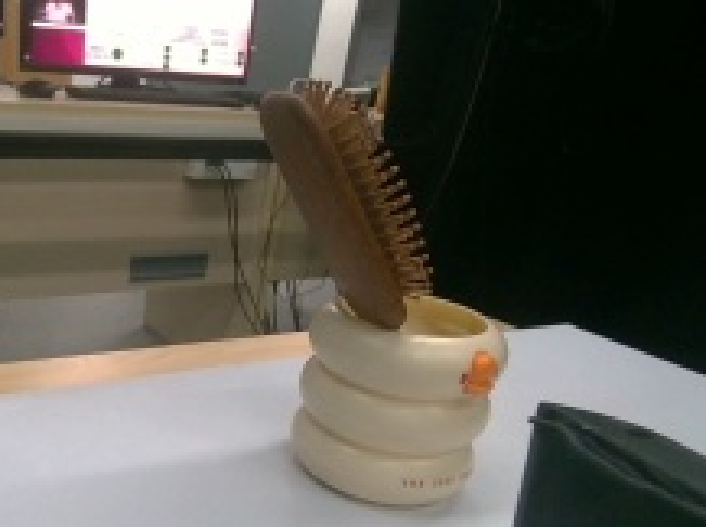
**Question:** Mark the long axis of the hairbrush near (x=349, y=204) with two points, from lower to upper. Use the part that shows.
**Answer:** (x=400, y=326) and (x=296, y=78)

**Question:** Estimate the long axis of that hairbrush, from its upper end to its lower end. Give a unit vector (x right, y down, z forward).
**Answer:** [0.37, 0.86, 0.35]

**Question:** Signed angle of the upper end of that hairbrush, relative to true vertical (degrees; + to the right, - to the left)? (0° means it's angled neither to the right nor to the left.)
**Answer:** -32

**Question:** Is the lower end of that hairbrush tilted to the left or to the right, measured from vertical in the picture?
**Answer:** right

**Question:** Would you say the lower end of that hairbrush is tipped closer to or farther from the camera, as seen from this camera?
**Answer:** farther

